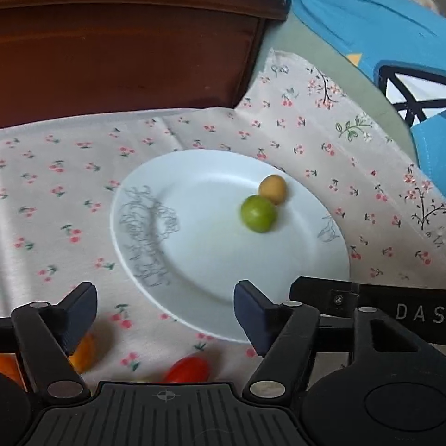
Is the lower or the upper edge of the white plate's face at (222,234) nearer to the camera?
Lower.

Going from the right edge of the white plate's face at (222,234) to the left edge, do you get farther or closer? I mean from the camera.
Closer.

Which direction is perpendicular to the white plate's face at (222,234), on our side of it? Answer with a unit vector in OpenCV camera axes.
[0.29, -0.66, -0.70]

